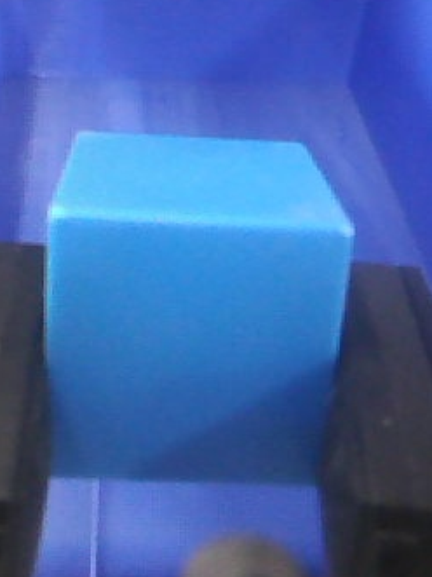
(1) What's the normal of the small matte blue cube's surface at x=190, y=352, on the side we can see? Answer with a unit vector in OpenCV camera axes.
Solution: [0.07, 0.57, -0.82]
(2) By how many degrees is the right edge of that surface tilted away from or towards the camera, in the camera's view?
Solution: 3 deg away
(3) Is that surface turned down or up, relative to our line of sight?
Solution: Down
